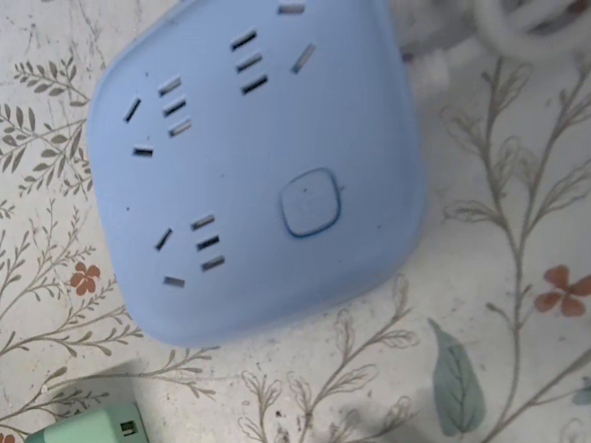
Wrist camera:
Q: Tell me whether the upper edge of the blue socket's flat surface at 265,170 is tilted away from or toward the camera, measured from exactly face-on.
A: Away from the camera.
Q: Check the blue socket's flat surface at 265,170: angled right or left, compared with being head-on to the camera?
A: Left.
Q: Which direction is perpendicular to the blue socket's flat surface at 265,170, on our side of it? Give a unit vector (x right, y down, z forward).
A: (-0.19, -0.24, -0.95)
